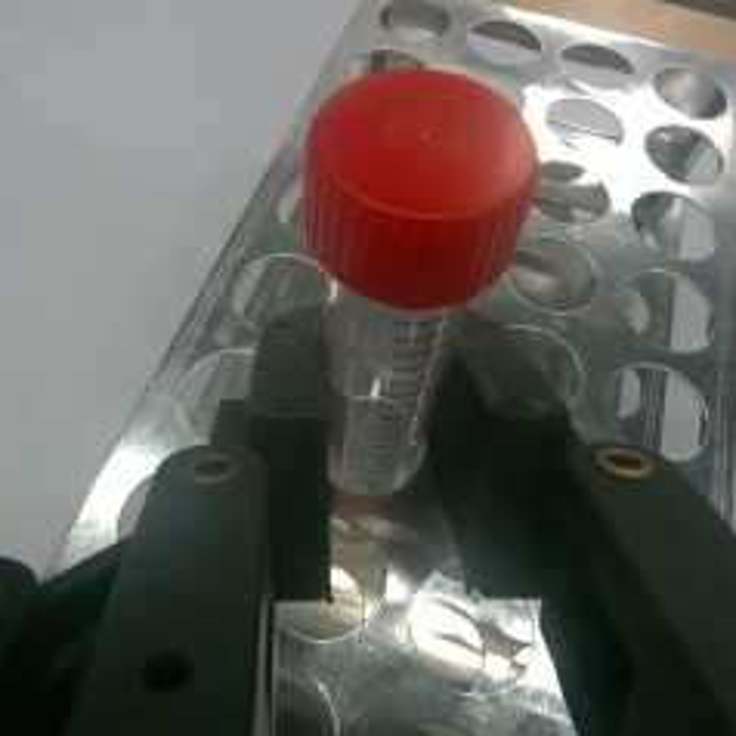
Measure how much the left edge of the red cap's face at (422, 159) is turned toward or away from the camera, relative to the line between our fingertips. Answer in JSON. {"direction": "away", "degrees": 1}
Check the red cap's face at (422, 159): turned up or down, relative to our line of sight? up
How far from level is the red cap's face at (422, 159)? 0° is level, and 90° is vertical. 5 deg
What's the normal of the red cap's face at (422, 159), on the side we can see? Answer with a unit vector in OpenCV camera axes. [0.03, -0.45, -0.89]
